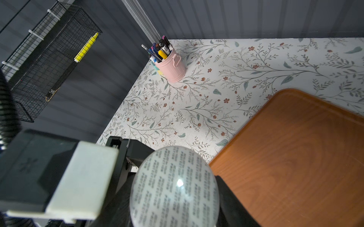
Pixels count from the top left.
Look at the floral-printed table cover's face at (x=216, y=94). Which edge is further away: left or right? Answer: The left edge.
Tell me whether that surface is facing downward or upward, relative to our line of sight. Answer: Upward.
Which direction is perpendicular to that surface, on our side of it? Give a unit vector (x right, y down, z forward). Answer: (-0.45, -0.41, -0.79)
